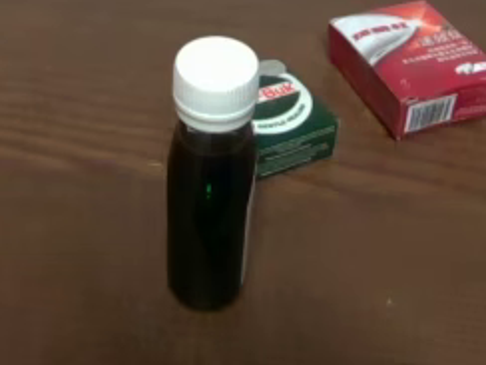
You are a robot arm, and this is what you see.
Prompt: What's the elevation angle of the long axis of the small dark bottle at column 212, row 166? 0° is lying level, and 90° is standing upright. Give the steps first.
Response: Ends: upper column 219, row 36; lower column 205, row 308
Axis, lower to upper (right, down, forward): x=0.06, y=-0.77, z=-0.63
Up: x=0.06, y=-0.68, z=-0.73
Result: 82 degrees

